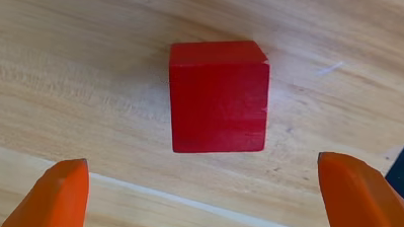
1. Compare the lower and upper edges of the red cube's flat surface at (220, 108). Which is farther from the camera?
The lower edge.
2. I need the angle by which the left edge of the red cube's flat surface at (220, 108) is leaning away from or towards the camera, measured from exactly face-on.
Towards the camera by 6 degrees.
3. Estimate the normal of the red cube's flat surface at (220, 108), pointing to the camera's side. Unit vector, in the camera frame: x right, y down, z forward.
[0.05, 0.39, -0.92]
